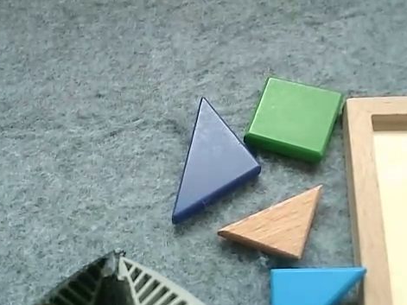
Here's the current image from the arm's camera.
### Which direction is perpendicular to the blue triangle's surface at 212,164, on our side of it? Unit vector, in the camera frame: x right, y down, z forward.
x=-0.03, y=-0.48, z=-0.88

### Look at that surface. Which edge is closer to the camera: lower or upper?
Lower.

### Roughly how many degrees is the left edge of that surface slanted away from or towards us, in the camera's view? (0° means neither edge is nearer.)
Away by 1 deg.

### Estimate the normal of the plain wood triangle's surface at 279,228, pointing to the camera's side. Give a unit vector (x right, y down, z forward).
x=-0.04, y=-0.48, z=-0.88

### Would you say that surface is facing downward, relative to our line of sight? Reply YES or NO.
NO

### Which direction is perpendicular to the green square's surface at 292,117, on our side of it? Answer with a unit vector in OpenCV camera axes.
x=-0.04, y=-0.48, z=-0.88

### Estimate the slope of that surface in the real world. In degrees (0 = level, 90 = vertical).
1 deg.

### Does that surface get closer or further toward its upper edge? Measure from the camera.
Further.

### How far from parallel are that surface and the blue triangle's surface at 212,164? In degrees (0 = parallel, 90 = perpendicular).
1 deg.

